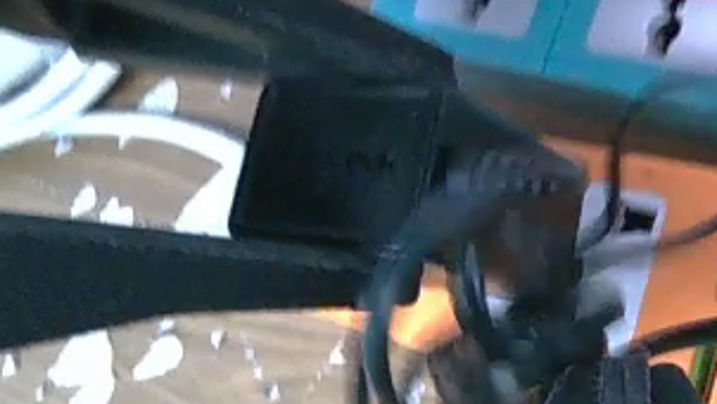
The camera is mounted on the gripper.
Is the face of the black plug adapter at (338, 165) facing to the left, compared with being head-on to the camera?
yes
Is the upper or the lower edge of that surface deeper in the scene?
the upper edge
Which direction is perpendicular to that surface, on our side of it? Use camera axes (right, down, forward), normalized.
[-0.56, -0.19, -0.80]
